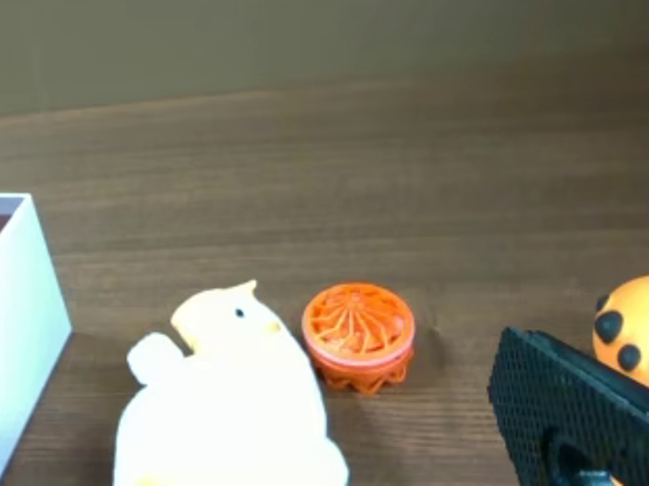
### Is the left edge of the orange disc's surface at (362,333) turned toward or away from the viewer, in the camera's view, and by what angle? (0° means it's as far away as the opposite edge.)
0°

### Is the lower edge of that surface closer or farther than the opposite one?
closer

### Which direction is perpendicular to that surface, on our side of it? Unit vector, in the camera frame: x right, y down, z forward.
(-0.04, -0.73, -0.68)

